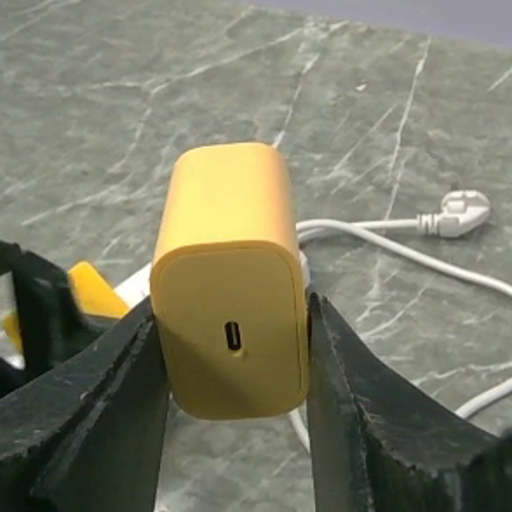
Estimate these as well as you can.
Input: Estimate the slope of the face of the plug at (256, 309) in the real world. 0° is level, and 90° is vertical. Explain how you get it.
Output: Normal (right, down, forward): [0.03, 0.51, -0.86]
Up: [-0.14, -0.61, -0.78]
Result: 69°
